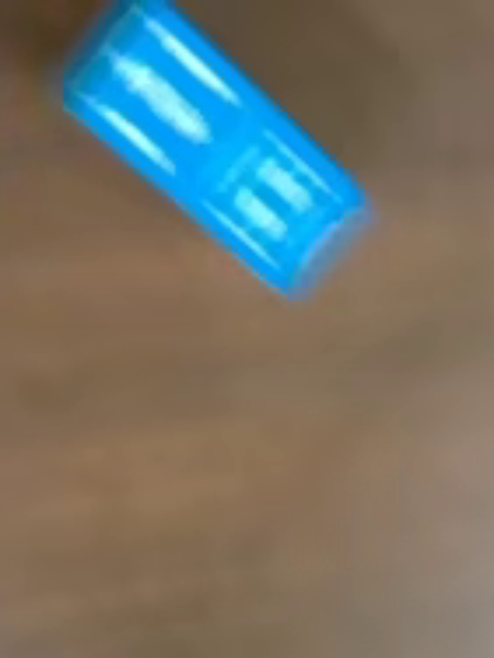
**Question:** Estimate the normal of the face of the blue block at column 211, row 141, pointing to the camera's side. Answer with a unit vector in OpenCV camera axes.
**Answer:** [0.09, 0.17, -0.98]

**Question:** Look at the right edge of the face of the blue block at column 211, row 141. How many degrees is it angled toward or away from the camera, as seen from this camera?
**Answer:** 4 degrees away from the camera

